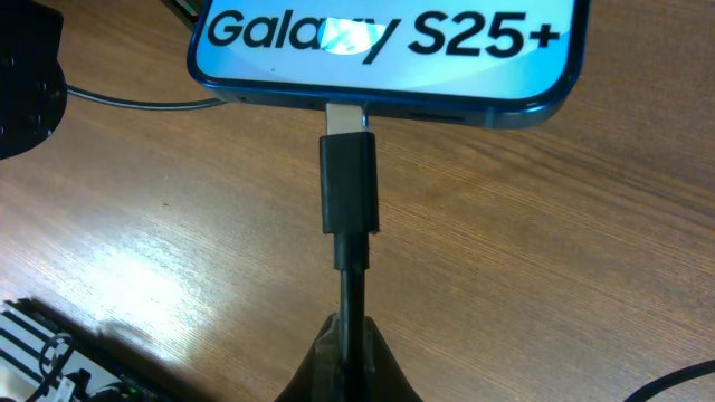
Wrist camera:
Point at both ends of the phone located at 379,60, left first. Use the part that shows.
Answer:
186,53 and 580,69
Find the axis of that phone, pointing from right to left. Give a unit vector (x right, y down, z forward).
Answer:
x=-0.95, y=-0.14, z=0.26
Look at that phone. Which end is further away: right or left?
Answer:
left
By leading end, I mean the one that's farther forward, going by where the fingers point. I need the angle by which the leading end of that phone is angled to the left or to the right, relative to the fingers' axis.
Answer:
73 degrees left
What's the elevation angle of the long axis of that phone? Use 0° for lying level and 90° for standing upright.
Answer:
1 degree
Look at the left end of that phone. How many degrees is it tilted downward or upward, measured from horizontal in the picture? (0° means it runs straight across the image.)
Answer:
2 degrees up
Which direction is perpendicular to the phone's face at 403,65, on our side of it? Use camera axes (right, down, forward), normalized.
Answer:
x=-0.23, y=-0.20, z=-0.95
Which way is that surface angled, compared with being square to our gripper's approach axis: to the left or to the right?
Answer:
left
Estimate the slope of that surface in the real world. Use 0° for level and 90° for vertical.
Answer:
5 degrees
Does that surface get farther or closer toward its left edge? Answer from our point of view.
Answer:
farther
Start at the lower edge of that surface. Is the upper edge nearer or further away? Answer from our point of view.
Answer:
further away
